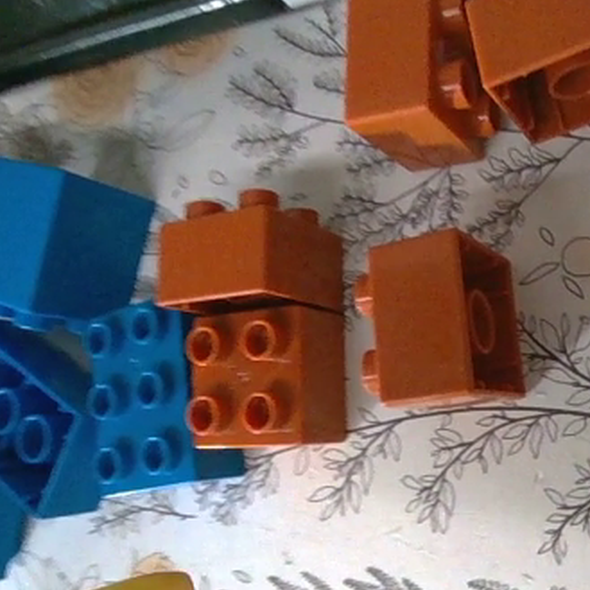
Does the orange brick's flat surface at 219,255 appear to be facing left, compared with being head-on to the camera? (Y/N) Y
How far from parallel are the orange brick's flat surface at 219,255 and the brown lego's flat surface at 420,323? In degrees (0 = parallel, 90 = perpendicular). 1 degree
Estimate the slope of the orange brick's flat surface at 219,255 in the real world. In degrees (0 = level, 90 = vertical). 0 degrees
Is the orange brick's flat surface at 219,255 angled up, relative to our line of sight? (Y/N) Y
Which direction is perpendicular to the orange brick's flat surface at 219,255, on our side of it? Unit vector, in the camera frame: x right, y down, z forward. [-0.58, -0.15, -0.80]
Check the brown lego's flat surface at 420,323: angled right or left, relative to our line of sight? Left
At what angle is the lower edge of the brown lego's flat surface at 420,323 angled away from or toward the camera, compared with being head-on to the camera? Toward the camera by 8 degrees
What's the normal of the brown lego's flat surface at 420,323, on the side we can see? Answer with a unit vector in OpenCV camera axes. [-0.60, -0.15, -0.78]
